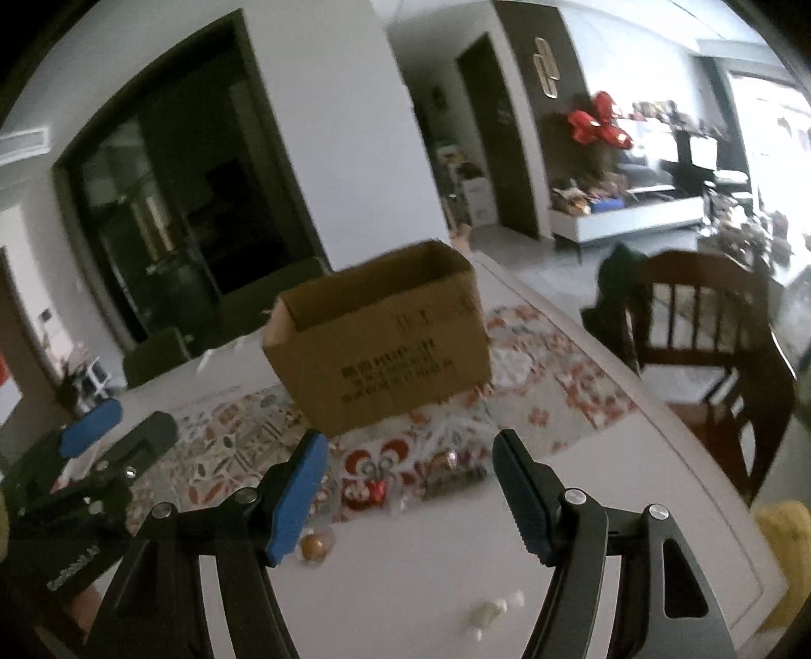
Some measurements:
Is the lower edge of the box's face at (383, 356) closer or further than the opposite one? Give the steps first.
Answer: Normal (right, down, forward): (0.19, 0.50, -0.85)
Result: Further
